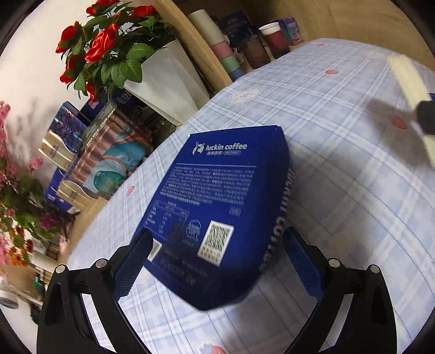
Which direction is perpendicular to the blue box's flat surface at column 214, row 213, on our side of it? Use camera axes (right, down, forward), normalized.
x=-0.49, y=-0.51, z=-0.70

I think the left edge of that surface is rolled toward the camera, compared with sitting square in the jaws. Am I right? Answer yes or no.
no

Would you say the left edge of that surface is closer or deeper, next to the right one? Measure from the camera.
deeper

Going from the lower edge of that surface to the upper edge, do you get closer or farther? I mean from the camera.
farther

